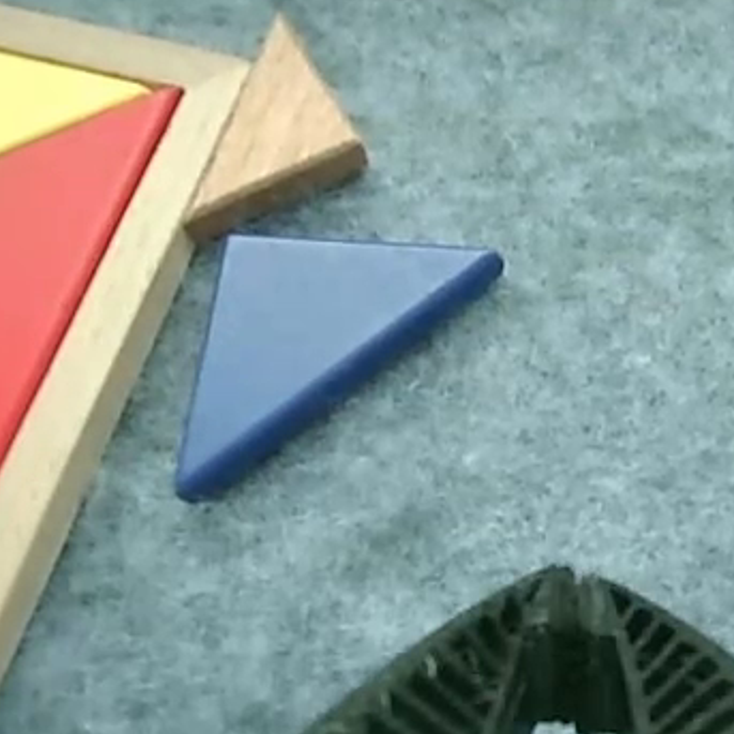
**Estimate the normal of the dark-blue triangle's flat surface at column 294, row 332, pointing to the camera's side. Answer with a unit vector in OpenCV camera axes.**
(-0.20, -0.39, -0.90)

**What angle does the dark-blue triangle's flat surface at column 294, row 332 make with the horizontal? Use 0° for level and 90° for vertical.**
1 deg.

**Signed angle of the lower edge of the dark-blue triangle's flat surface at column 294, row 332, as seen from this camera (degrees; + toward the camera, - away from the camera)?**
26

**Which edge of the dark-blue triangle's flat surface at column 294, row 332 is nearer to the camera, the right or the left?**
The right edge.

